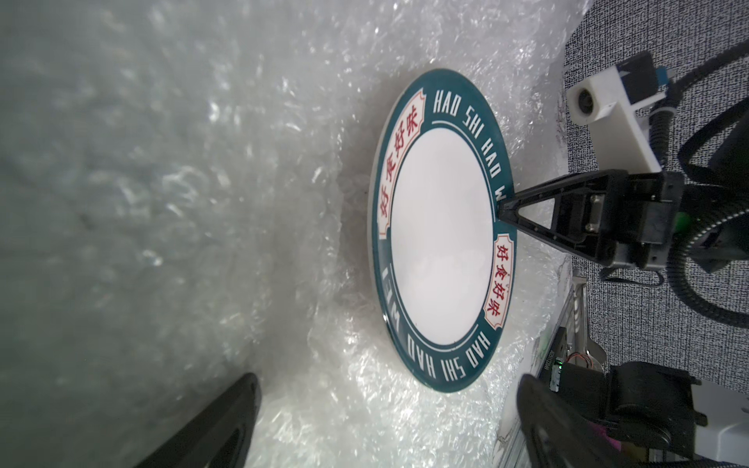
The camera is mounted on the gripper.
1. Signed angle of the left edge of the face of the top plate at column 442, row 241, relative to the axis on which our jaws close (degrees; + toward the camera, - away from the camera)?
46
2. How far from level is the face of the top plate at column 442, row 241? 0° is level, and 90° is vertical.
1°
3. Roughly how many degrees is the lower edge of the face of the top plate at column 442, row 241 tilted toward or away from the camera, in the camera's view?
5° away
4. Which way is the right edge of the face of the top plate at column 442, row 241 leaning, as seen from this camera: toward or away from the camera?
away
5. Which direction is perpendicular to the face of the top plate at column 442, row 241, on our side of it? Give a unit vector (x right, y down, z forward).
x=0.70, y=0.02, z=-0.72
